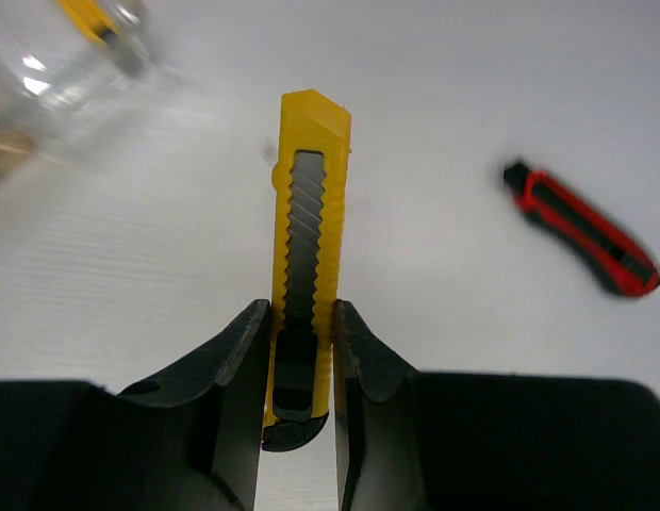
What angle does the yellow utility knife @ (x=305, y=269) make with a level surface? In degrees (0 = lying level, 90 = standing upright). 5°
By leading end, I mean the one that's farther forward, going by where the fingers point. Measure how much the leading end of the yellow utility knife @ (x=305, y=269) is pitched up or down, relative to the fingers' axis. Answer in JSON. {"direction": "up", "degrees": 51}
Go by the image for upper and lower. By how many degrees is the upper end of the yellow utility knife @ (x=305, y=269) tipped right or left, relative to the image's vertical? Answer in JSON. {"direction": "right", "degrees": 3}
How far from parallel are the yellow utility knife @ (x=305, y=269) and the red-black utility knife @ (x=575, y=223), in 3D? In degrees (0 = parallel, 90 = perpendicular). 55°
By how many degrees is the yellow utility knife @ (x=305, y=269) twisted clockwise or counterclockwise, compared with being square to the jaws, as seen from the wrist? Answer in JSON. {"direction": "clockwise", "degrees": 4}
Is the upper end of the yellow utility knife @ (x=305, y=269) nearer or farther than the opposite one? nearer
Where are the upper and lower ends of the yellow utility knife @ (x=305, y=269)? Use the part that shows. (x=316, y=90) and (x=295, y=452)
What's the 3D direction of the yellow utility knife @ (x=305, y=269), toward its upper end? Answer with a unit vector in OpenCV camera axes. (0.07, -0.98, -0.19)
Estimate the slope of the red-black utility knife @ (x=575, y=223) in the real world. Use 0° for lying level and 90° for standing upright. 12°
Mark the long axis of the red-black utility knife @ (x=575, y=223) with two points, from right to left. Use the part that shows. (x=653, y=289) and (x=507, y=166)
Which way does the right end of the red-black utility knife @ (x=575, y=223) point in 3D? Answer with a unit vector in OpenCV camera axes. (0.78, 0.62, 0.07)
